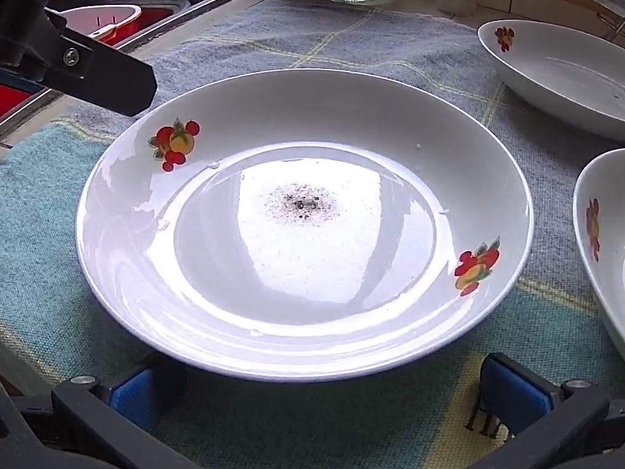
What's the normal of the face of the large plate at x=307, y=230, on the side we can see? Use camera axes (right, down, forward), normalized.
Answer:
[-0.02, -0.69, -0.72]
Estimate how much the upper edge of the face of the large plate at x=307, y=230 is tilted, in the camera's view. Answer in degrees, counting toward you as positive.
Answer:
-45
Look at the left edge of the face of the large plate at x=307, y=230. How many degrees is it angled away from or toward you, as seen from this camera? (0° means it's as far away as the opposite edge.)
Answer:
away by 2°
